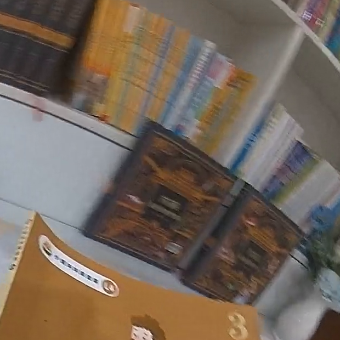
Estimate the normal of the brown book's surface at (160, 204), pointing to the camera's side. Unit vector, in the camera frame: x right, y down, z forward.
x=0.30, y=0.36, z=-0.89
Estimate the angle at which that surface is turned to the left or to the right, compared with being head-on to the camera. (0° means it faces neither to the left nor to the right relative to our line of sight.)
17 deg right.
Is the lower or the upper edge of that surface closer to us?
Upper.
